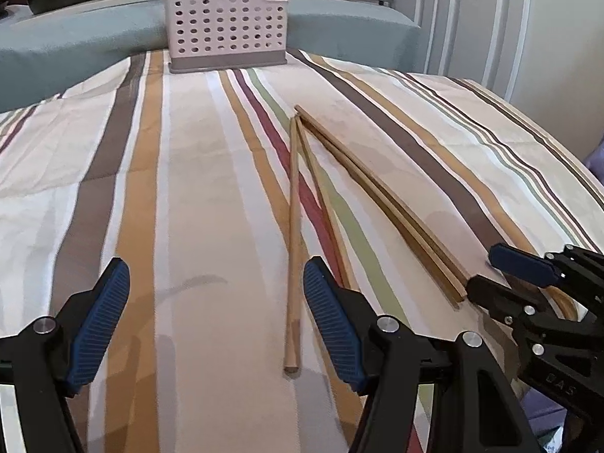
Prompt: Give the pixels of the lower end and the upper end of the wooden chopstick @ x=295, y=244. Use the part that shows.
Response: x=289, y=373 and x=292, y=115

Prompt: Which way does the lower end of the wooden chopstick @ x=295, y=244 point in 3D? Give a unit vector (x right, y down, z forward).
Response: x=0.02, y=0.73, z=-0.68

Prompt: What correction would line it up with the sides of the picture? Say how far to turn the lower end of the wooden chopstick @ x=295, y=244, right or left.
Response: turn it 1° right

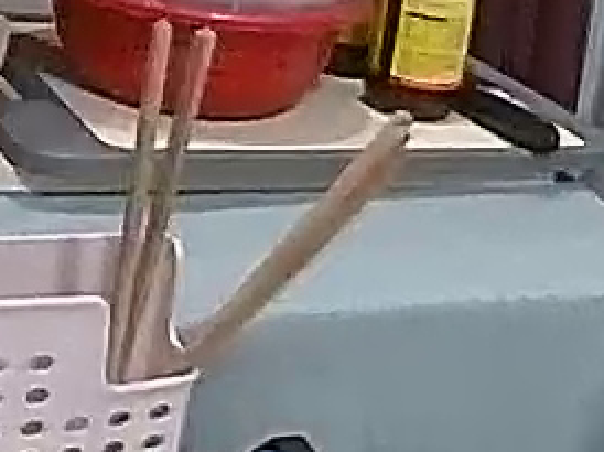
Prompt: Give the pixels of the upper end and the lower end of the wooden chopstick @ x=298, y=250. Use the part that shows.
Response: x=412, y=123 and x=180, y=372

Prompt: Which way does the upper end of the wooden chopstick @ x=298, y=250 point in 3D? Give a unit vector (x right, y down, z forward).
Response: x=0.65, y=-0.68, z=-0.33

